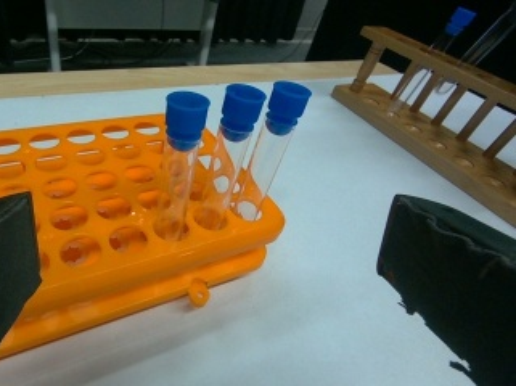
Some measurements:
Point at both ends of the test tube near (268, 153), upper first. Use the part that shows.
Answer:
(296, 84) and (241, 218)
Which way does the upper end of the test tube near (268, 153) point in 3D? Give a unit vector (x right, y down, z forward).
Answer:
(0.30, -0.73, -0.61)
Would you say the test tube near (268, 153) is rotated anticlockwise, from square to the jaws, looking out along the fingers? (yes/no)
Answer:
no
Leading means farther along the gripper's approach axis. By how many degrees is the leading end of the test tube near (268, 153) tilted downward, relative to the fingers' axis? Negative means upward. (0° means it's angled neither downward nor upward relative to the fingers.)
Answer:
65
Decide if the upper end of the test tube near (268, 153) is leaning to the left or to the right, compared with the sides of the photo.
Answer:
right
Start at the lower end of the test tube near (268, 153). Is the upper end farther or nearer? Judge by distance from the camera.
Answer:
nearer
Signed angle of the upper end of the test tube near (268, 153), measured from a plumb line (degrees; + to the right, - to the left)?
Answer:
1
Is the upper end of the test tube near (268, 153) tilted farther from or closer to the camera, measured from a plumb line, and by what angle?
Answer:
0°
